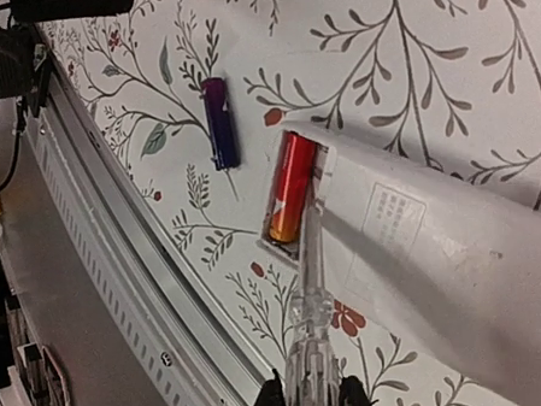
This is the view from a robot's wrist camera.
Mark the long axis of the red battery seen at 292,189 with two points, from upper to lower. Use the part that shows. 304,135 and 280,242
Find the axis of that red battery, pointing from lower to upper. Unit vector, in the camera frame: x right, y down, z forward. x=0.20, y=-0.93, z=-0.30
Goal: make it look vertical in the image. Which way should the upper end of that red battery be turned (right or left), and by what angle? Turn it 13° left.
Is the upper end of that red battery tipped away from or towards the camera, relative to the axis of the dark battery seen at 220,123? Towards.
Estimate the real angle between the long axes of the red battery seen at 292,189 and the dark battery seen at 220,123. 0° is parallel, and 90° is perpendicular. 28°.
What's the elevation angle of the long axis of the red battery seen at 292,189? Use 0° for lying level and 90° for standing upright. 2°.
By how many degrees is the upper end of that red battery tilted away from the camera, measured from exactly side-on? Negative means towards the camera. -15
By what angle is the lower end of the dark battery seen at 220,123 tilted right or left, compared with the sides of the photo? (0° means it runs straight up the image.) 11° right.
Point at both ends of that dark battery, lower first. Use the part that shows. 230,168 and 212,77
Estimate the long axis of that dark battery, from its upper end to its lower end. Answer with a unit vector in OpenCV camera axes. x=0.22, y=0.97, z=0.05
